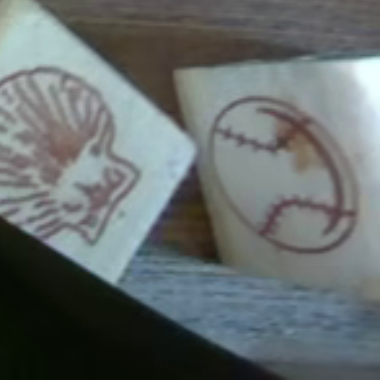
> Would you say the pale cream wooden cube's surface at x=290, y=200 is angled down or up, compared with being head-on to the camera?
down
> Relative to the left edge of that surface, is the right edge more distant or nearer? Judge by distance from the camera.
nearer
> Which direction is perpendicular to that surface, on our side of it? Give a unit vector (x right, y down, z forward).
(-0.70, 0.26, -0.66)
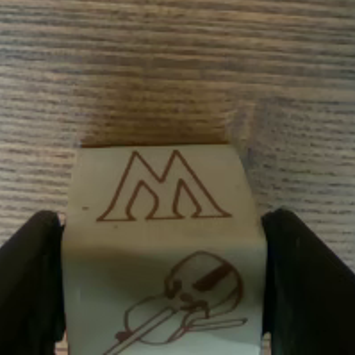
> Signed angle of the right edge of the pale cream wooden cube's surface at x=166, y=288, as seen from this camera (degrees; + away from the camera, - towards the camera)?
2
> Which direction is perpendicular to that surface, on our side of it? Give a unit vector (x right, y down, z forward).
(0.04, 0.46, -0.89)
